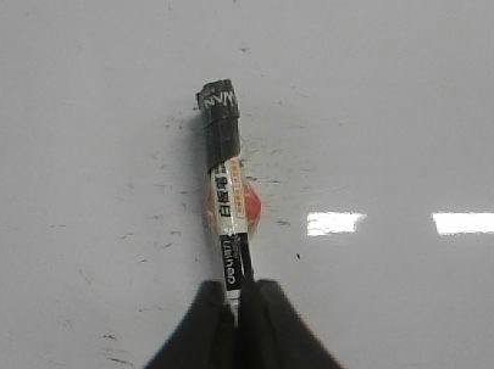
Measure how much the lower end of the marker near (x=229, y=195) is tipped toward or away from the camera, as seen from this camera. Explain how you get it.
Ends: lower (x=241, y=310); upper (x=216, y=80)
Axis, upper to lower (right, down, forward): x=0.11, y=0.99, z=-0.12
Result: 6° toward
